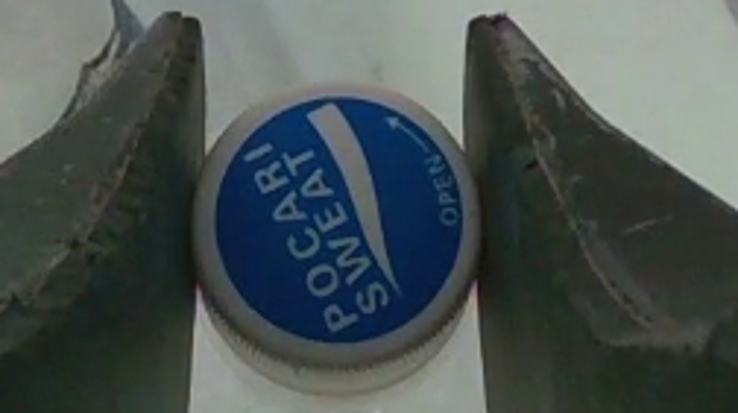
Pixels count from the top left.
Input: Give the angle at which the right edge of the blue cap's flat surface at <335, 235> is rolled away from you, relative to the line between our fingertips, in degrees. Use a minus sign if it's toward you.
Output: 2
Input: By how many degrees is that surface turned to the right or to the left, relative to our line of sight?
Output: 1 degree right
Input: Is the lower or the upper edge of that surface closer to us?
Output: lower
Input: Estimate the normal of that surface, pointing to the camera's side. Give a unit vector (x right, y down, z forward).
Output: (0.03, -0.29, -0.96)
